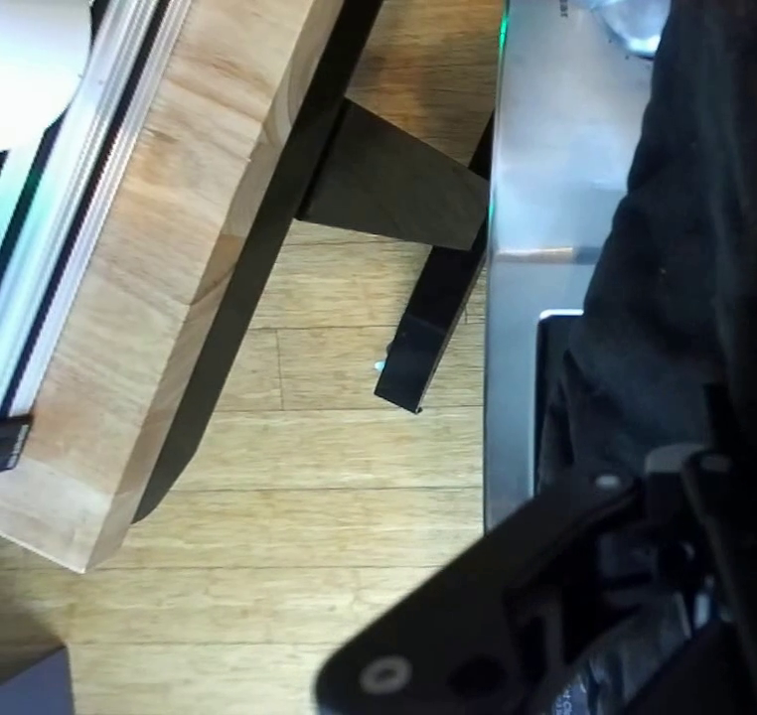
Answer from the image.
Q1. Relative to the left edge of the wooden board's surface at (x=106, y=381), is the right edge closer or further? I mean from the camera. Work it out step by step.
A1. Normal (right, down, forward): (-0.36, 0.10, -0.93)
Result: Closer

